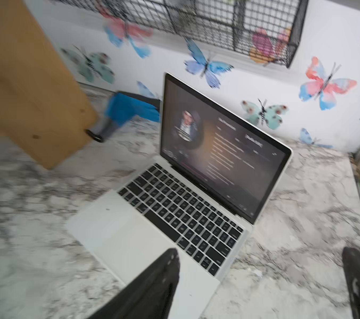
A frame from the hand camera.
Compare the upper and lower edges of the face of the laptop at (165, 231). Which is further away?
Upper.

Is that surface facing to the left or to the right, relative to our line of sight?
Left.

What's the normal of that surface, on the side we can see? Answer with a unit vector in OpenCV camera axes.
x=-0.12, y=-0.62, z=-0.78

